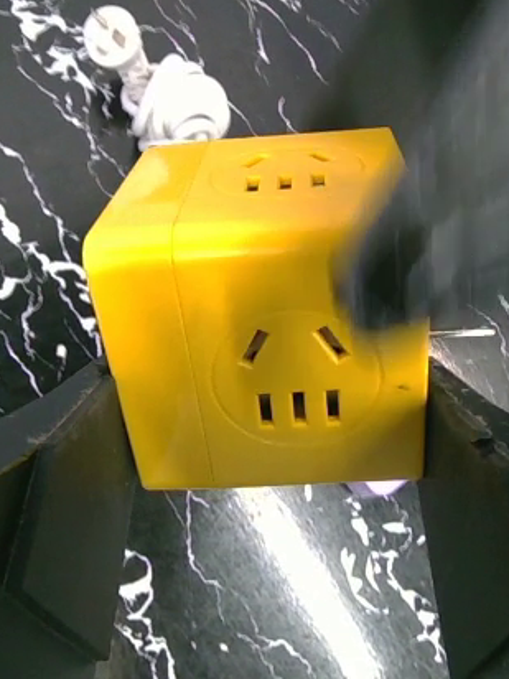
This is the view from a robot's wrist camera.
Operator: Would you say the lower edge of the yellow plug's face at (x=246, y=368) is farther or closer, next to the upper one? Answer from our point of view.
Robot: Farther
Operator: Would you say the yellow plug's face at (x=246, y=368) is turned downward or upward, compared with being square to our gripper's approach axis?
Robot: Upward
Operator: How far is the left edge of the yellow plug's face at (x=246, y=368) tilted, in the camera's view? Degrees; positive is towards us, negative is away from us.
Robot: -4
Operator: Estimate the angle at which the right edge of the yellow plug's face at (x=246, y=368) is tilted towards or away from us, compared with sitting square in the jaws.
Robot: 0 degrees
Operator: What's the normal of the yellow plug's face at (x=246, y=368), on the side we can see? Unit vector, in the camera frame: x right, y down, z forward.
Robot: x=-0.04, y=0.56, z=-0.83
